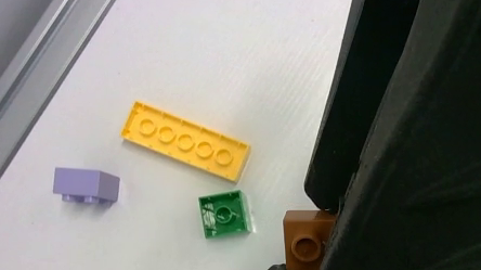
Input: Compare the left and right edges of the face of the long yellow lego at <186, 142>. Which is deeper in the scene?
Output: Left
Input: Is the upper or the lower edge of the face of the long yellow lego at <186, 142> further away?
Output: Upper
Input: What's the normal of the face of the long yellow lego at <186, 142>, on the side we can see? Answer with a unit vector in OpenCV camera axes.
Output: (-0.17, -0.25, -0.95)
